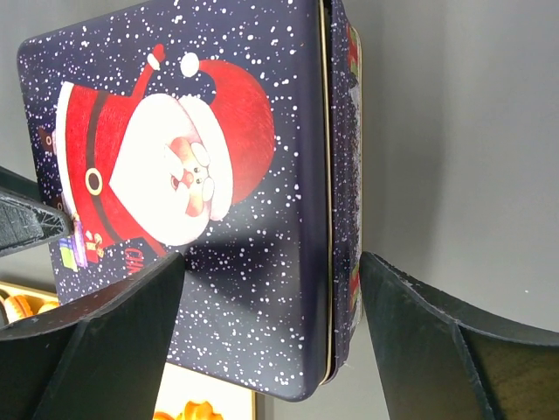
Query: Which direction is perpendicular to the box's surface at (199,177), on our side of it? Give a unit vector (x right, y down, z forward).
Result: [-0.44, 0.15, -0.89]
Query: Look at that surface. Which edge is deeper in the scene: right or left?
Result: the left edge
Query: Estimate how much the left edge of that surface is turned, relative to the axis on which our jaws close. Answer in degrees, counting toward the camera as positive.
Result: -27
